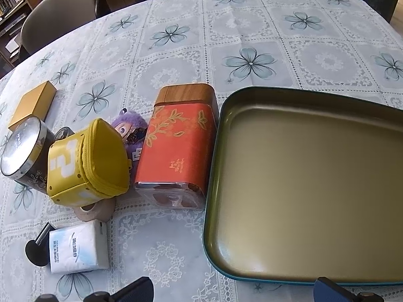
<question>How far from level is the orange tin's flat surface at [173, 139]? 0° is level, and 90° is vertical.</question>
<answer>1 degree</answer>
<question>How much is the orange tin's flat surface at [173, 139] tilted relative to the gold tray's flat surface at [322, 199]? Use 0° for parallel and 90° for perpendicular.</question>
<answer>0 degrees</answer>
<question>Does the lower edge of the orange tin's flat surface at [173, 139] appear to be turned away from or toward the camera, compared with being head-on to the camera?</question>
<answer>Toward</answer>
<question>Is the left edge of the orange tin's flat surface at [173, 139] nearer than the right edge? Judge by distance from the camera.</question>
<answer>No</answer>
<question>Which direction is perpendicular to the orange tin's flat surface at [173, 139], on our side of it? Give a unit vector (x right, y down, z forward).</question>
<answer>[-0.20, -0.49, -0.85]</answer>
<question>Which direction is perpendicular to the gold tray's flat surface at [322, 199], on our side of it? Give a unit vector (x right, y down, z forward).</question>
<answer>[-0.20, -0.49, -0.85]</answer>
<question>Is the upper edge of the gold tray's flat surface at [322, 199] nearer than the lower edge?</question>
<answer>No</answer>
